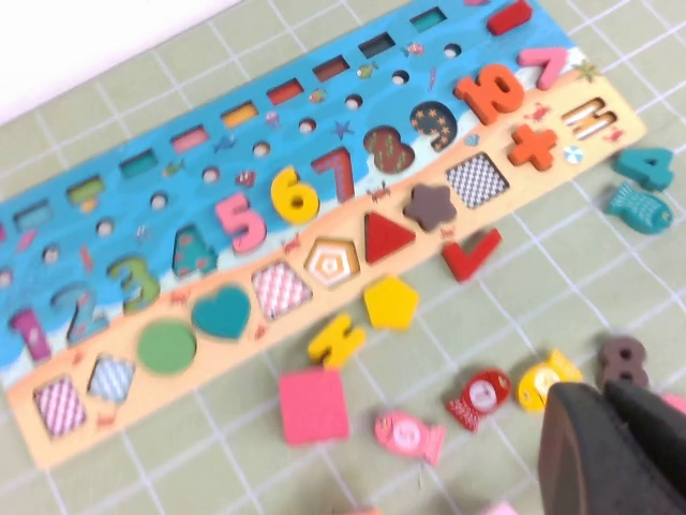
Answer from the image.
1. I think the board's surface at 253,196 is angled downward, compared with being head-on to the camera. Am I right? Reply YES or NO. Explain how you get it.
Normal (right, down, forward): (-0.03, -0.38, -0.93)
Result: NO
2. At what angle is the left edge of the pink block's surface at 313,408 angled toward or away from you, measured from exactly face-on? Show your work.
Normal (right, down, forward): (-0.03, -0.37, -0.93)
Result: 4° away from me.
